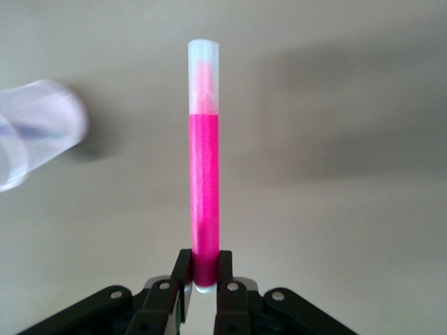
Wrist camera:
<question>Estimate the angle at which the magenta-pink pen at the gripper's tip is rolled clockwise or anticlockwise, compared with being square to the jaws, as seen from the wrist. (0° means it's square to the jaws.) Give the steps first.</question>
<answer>Ends: upper column 203, row 39; lower column 206, row 292
Axis, lower to upper (right, down, forward): x=-0.01, y=-1.00, z=-0.06
Fingers: x=0.00, y=-0.11, z=0.99
Result: 0°</answer>
